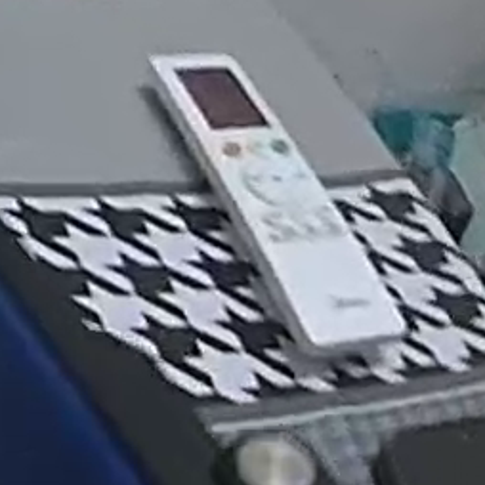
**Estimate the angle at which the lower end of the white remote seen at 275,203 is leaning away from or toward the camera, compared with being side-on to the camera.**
Toward the camera by 42°.

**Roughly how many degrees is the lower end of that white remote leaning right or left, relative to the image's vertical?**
Right by 30°.

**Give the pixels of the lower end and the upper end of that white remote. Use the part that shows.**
365,370 and 173,41

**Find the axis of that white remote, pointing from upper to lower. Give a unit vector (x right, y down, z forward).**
[0.40, 0.66, -0.64]

